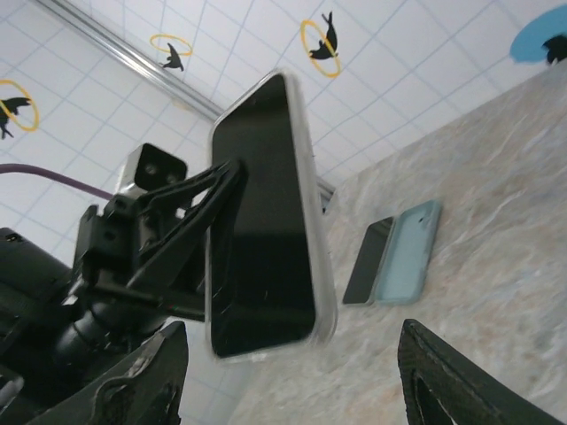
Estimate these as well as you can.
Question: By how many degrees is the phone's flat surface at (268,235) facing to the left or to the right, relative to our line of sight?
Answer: Left by 48 degrees

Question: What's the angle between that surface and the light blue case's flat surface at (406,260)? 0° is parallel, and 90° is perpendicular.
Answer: 30 degrees

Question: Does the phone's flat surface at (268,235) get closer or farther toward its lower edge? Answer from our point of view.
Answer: Closer

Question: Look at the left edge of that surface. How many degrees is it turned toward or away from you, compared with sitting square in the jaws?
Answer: Away by 42 degrees

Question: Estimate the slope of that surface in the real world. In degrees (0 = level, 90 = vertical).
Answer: 30 degrees

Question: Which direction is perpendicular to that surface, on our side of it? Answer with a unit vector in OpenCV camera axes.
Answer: (-0.69, -0.28, -0.67)

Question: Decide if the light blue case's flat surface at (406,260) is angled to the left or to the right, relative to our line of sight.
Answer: Left

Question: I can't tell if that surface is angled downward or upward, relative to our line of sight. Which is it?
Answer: Up

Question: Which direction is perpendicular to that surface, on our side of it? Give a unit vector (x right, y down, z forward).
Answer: (-0.82, -0.53, -0.23)

